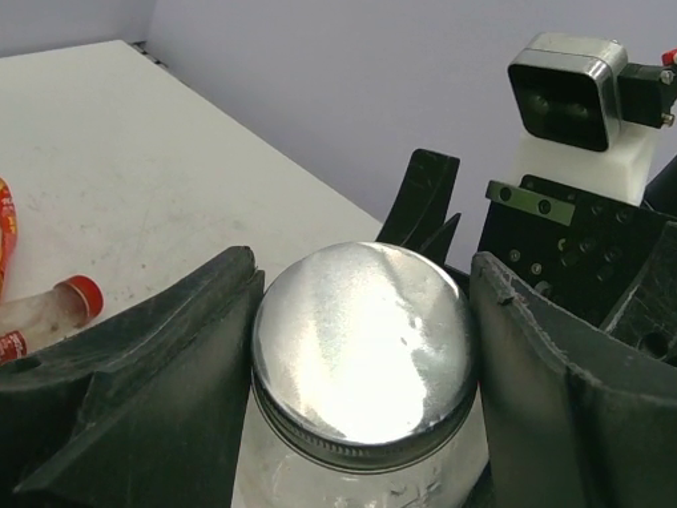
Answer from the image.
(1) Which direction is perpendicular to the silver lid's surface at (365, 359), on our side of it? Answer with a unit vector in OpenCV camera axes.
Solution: x=-0.02, y=-0.59, z=-0.81
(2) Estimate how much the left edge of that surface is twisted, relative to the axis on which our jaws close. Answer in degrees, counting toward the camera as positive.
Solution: 3
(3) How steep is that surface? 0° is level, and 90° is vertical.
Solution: 27 degrees
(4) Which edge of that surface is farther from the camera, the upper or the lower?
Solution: upper
